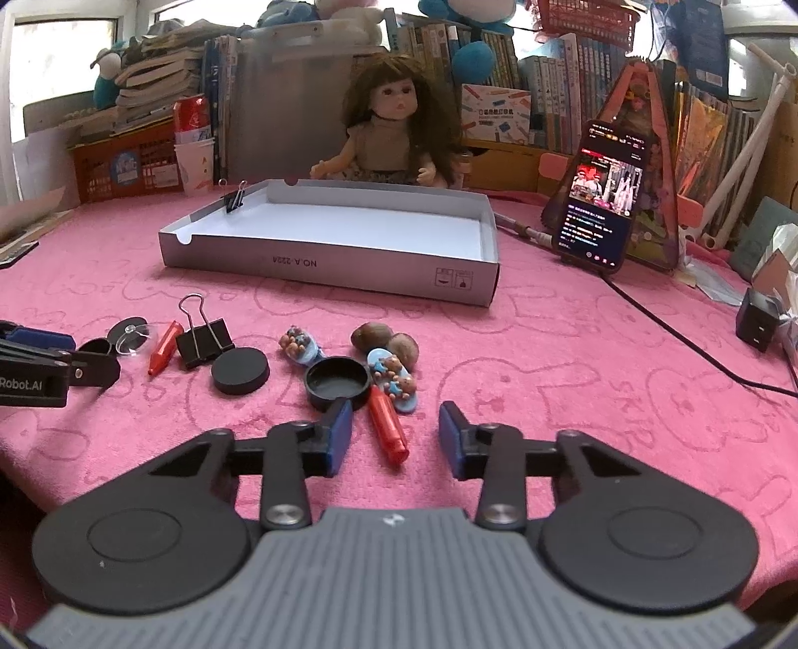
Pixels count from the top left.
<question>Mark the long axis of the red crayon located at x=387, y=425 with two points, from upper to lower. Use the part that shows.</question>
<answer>x=373, y=386 and x=402, y=463</answer>
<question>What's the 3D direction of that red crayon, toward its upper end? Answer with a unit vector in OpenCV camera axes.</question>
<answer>(-0.30, -0.57, 0.76)</answer>
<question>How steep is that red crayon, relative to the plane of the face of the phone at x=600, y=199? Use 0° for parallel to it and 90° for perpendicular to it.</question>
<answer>34 deg</answer>
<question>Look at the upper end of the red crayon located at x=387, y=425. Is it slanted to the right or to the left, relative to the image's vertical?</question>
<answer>Left</answer>
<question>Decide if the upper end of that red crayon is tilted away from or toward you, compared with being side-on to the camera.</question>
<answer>Away</answer>
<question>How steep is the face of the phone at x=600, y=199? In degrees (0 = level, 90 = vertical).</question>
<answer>60 deg</answer>
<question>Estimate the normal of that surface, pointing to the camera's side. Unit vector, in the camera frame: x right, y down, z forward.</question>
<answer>(-0.41, -0.02, -0.91)</answer>
